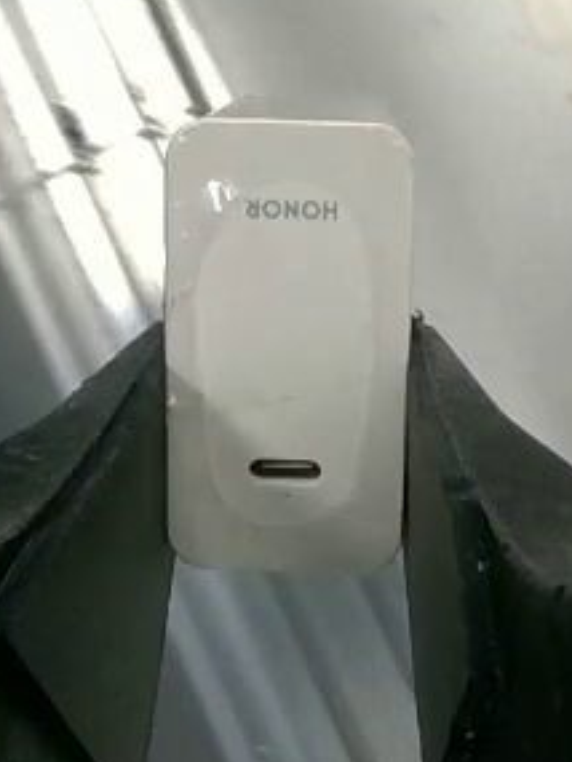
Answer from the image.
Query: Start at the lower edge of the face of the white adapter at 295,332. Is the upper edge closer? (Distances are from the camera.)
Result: yep
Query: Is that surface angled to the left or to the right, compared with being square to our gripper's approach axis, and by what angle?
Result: 1 deg to the right
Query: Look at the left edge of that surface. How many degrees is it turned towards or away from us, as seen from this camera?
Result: 2 deg away from us
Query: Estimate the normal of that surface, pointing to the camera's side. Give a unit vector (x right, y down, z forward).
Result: (-0.04, 0.28, -0.96)
